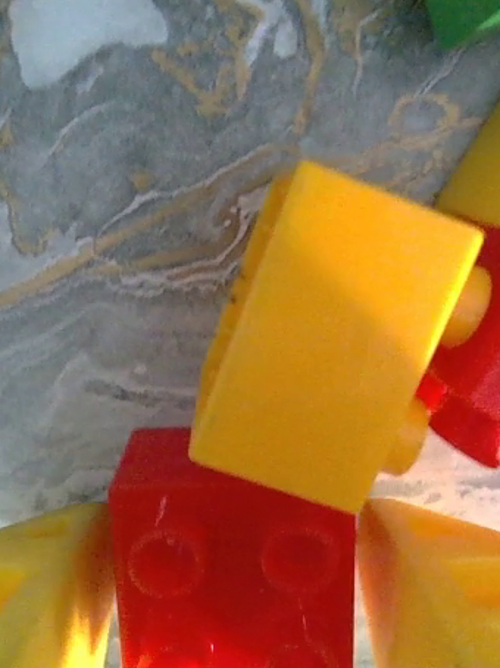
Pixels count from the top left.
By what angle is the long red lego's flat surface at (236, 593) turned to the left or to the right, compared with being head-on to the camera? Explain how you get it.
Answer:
Normal (right, down, forward): [-0.02, 0.18, -0.98]
Result: 3° left
